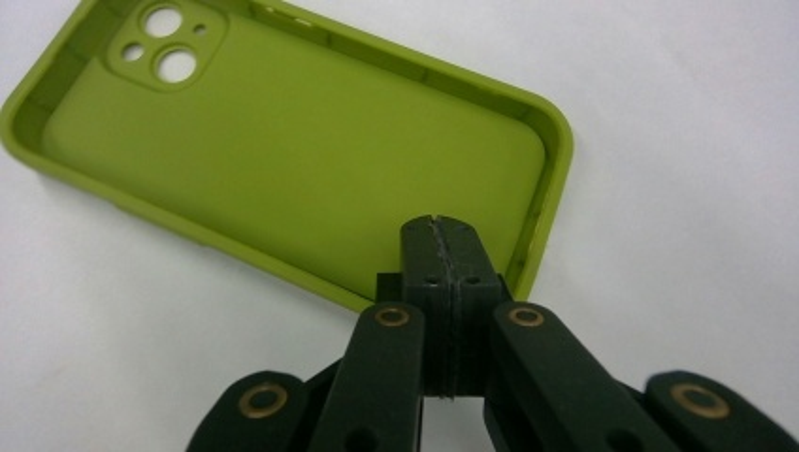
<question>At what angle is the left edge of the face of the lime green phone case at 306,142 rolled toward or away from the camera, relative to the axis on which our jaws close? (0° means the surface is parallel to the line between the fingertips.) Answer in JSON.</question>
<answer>{"direction": "toward", "degrees": 1}</answer>
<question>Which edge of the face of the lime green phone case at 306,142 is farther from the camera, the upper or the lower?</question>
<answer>the upper edge</answer>
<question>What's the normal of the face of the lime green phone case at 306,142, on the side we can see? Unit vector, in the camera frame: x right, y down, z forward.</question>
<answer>x=0.03, y=-0.22, z=-0.97</answer>
